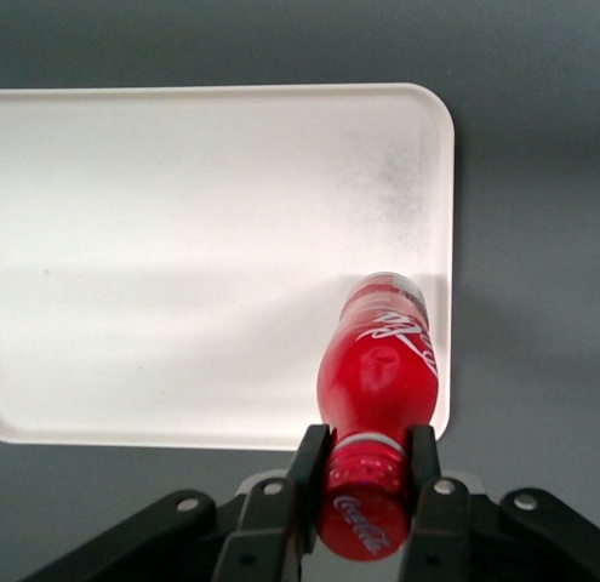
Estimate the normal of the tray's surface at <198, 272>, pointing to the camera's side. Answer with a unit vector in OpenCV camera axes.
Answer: [-0.23, 0.19, -0.95]
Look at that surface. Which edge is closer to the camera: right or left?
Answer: right
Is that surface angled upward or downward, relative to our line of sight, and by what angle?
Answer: down by 10°
